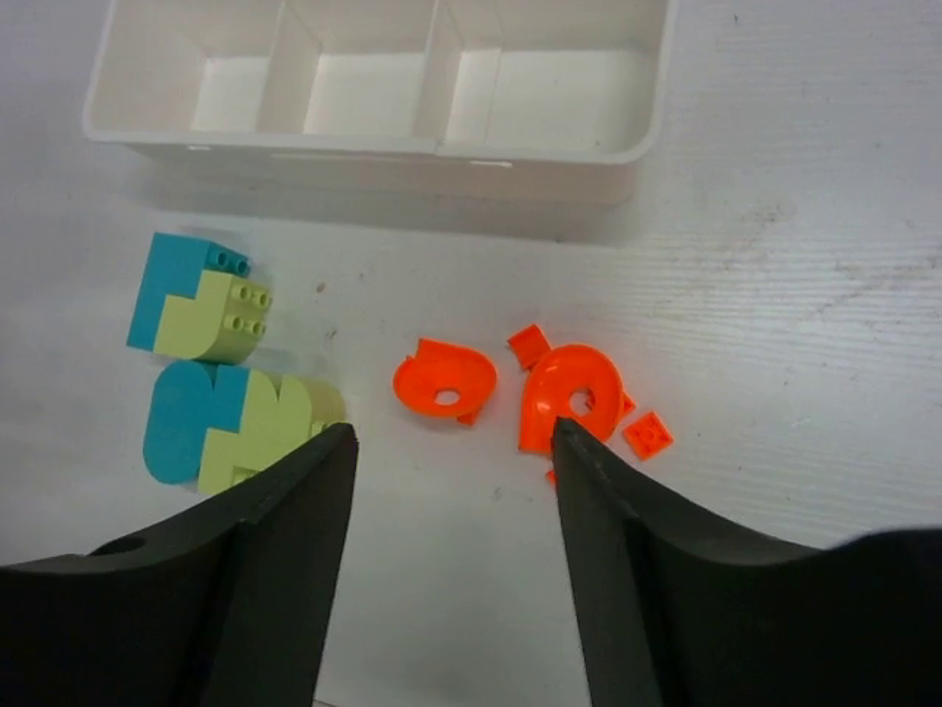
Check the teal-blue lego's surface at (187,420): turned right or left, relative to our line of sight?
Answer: Left.
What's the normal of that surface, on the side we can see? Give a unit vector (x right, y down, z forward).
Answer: (-0.28, -0.11, -0.95)
